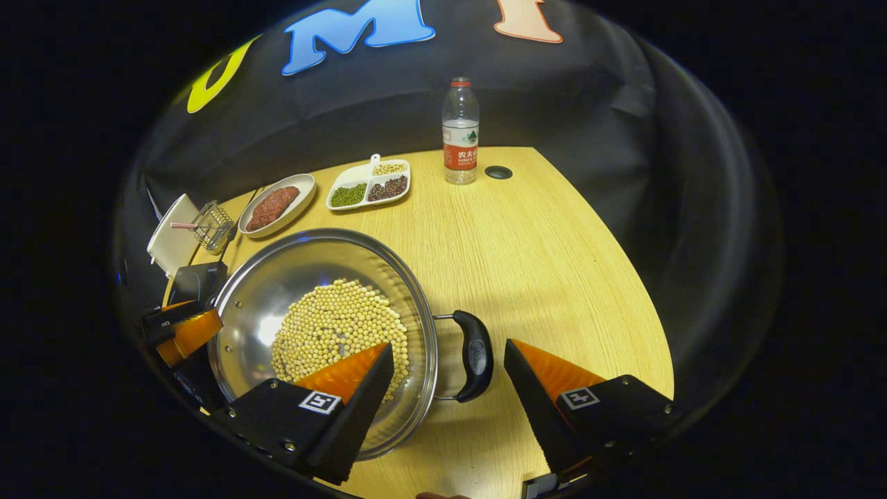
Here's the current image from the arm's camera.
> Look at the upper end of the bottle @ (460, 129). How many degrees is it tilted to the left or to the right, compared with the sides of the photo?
right by 1 degree
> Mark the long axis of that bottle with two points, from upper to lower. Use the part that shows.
(460, 77) and (459, 183)
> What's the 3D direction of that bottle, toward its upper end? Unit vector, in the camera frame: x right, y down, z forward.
x=-0.01, y=-0.76, z=-0.64
